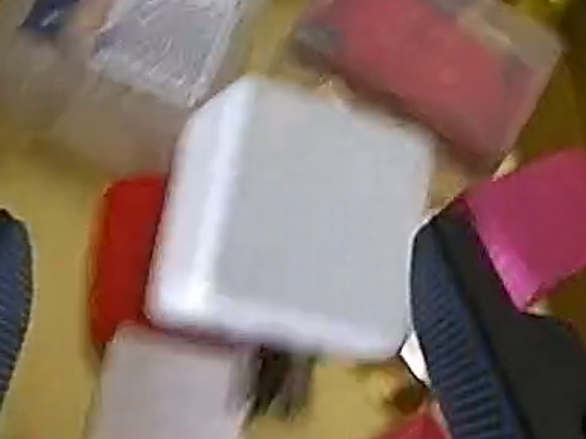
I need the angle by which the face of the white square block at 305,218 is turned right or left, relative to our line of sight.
25 deg right.
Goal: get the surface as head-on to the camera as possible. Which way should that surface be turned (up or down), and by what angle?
Turn it 10 deg down.
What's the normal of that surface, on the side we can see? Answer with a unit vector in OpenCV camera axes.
(0.41, -0.16, -0.90)
